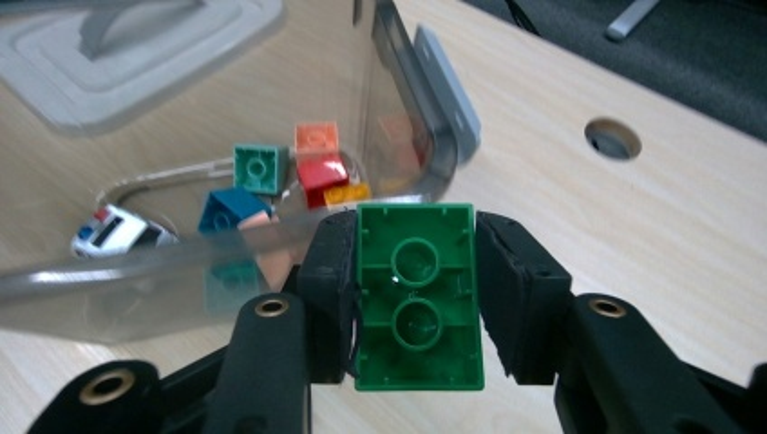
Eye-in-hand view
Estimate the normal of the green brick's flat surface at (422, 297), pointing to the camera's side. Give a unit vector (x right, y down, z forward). (-0.01, -0.26, -0.96)
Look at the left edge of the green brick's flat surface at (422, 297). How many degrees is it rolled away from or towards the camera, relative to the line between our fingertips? Away from the camera by 1 degree.
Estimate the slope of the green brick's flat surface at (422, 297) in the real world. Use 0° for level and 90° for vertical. 15 degrees.
